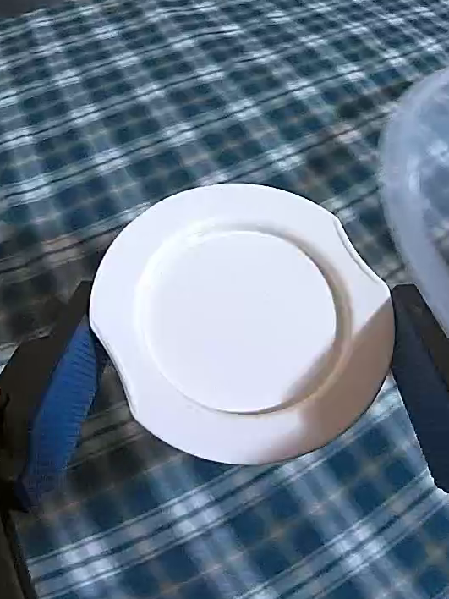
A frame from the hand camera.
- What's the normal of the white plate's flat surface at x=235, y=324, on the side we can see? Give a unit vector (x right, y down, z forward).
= [0.06, -0.35, -0.93]
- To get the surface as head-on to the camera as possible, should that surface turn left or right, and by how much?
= Turn it 5° left.
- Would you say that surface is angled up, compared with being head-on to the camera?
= Yep.
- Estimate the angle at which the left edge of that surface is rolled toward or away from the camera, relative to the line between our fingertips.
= 5° toward.
